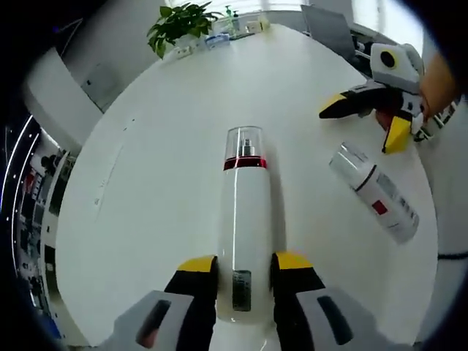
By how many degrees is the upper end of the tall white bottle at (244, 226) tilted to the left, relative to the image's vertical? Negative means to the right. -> 0
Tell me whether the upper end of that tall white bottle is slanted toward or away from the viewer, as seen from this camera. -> away from the viewer
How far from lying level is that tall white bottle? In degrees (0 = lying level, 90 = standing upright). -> 1 deg
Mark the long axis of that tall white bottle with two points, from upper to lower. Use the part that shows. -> (243, 126) and (244, 323)
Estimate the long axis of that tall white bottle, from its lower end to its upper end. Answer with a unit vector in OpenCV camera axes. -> [0.02, -0.87, 0.50]
